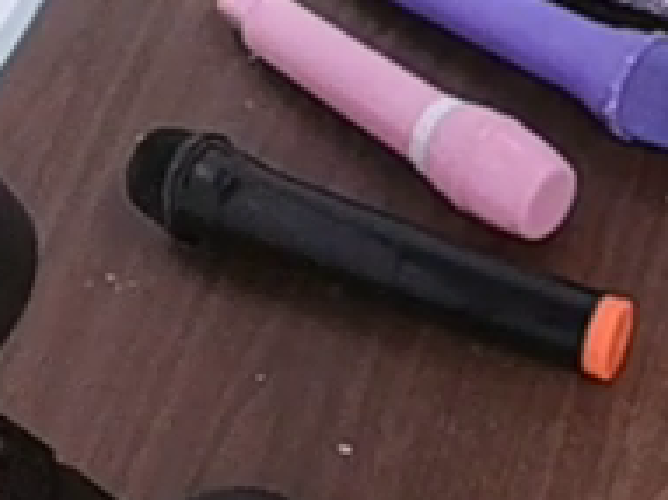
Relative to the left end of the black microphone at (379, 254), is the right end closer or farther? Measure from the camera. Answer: closer
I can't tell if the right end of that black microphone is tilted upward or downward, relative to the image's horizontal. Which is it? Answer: down
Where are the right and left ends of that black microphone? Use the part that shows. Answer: (629, 343) and (132, 155)
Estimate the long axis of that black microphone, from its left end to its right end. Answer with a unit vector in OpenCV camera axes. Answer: [0.84, 0.31, -0.44]
